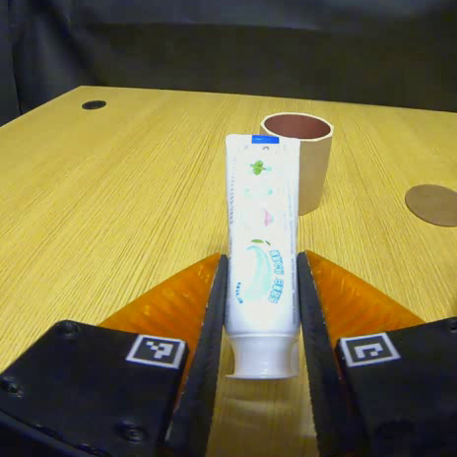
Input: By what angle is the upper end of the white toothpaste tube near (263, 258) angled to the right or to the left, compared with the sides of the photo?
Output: To the right by 1 degree.
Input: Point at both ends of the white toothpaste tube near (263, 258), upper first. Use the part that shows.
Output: (264, 135) and (262, 378)
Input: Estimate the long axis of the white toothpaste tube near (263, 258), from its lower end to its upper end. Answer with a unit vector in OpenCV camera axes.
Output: [0.05, -0.98, 0.19]
